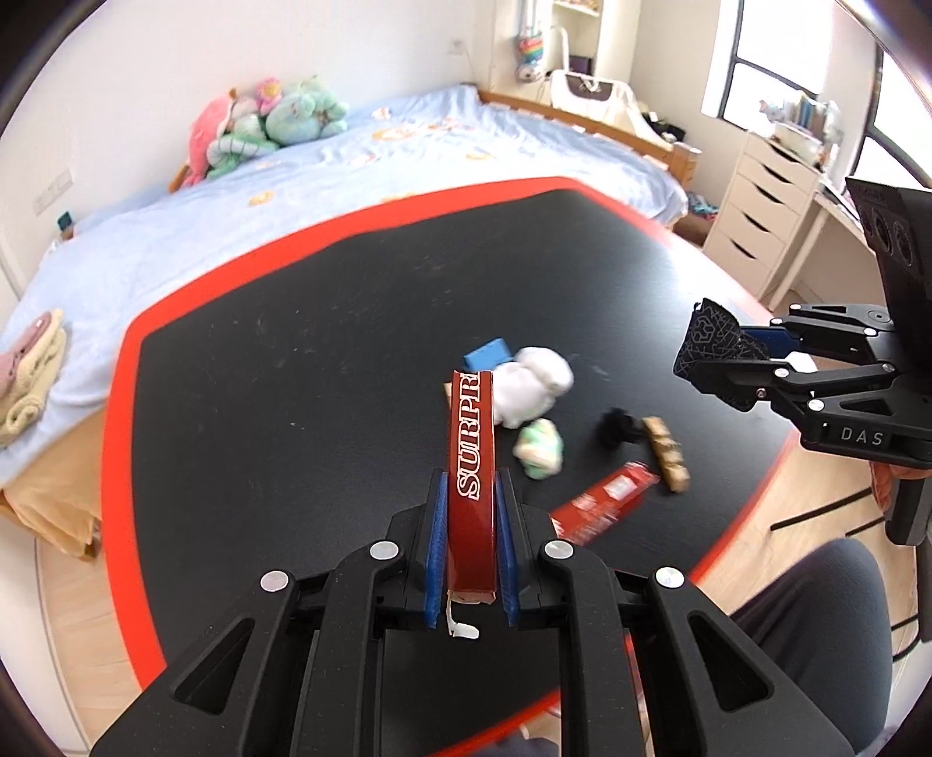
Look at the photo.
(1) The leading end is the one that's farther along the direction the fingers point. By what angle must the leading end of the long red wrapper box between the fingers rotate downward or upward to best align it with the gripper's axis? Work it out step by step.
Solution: Ends: upper <470, 371>; lower <472, 603>
Axis, lower to upper (right, down, forward): x=0.00, y=-0.85, z=0.53
Fingers: x=0.00, y=-0.22, z=0.98
Result: Turn it 46° downward.
